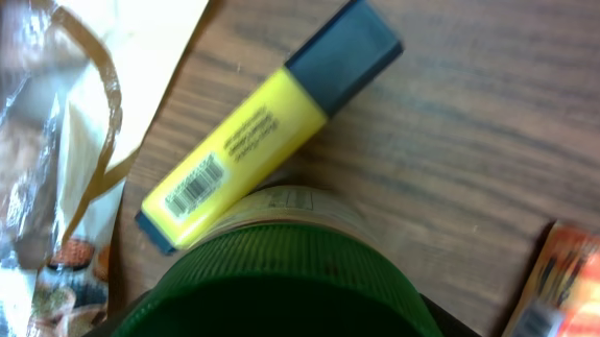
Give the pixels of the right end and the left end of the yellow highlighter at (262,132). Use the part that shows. (381,18) and (150,241)
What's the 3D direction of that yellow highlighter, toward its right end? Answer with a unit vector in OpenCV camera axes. (0.73, -0.67, -0.13)
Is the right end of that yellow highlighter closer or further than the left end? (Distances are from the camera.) closer
